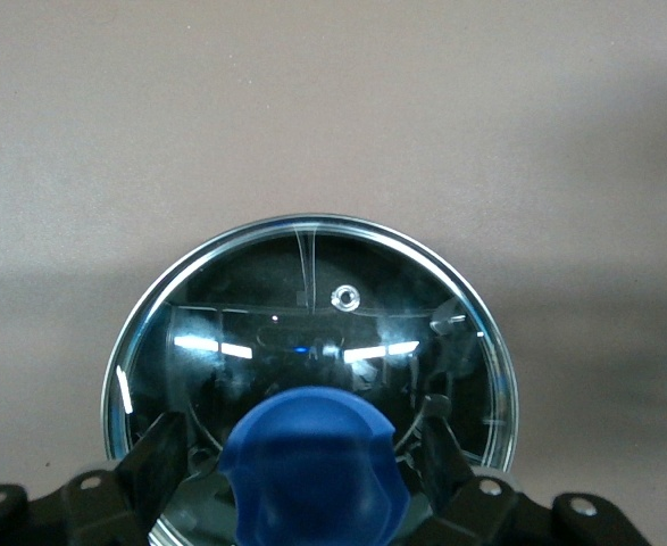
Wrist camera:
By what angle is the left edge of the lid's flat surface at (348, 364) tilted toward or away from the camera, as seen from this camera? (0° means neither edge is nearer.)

2 degrees away

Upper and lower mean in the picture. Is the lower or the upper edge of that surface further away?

Lower

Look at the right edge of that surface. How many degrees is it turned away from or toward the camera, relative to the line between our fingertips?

4 degrees toward

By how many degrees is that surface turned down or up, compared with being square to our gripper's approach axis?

1 degree down

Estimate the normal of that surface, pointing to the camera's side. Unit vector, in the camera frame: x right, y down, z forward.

(-0.06, 0.09, -0.99)

